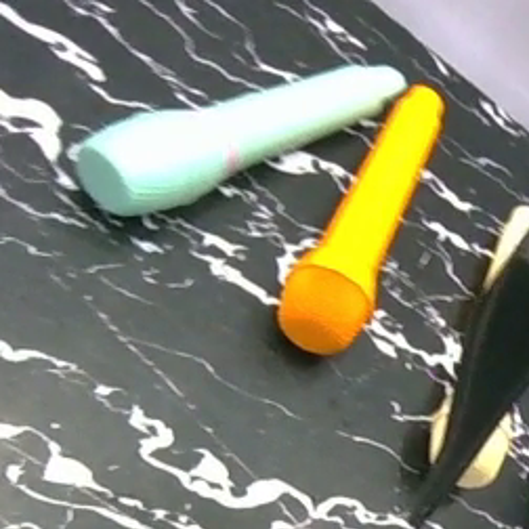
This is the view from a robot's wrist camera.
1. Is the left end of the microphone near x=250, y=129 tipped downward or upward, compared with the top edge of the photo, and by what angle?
20 degrees down
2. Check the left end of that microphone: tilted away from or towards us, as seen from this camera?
towards
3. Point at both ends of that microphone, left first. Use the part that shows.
x=84, y=189 and x=402, y=73
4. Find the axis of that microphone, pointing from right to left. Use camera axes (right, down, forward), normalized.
x=-0.64, y=0.40, z=-0.66
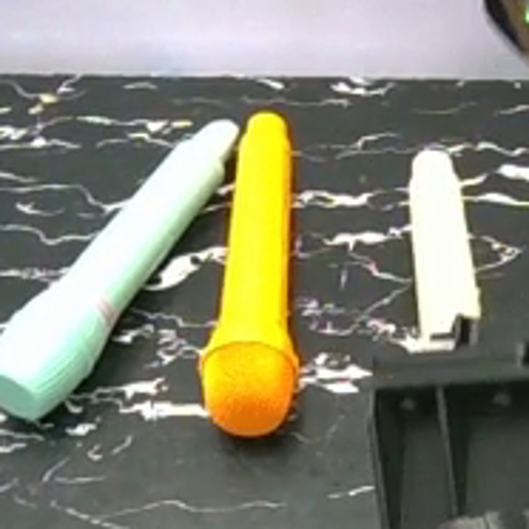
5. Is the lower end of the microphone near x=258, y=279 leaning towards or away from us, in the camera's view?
towards
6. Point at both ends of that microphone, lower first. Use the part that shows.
x=248, y=437 and x=269, y=113
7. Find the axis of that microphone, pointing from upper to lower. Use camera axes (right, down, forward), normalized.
x=-0.05, y=0.63, z=-0.77
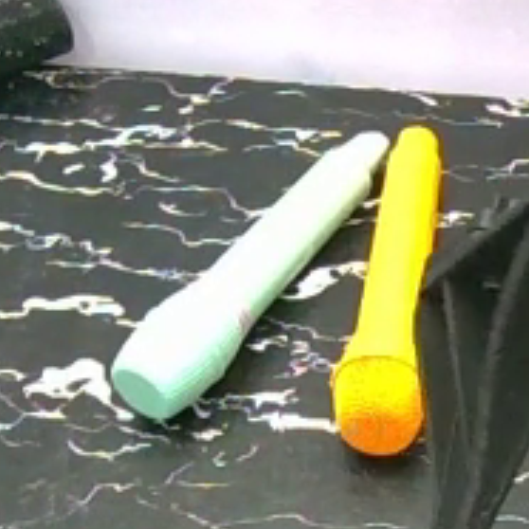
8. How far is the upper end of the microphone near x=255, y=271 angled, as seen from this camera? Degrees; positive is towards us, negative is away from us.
-42
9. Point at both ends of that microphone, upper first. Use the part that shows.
x=383, y=136 and x=128, y=405
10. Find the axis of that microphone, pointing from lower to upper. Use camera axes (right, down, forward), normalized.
x=0.52, y=-0.54, z=0.66
